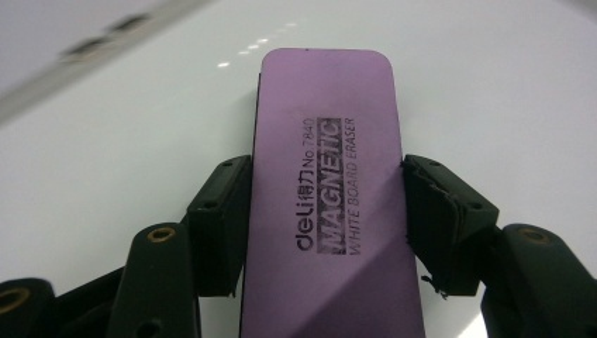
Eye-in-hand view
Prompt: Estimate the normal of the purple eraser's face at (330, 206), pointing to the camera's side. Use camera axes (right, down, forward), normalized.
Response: [0.02, -0.37, -0.93]

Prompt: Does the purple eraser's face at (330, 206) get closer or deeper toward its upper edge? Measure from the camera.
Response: Deeper.

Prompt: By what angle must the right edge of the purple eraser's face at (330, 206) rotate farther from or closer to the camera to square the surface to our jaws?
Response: Turn it 1° closer to the camera.

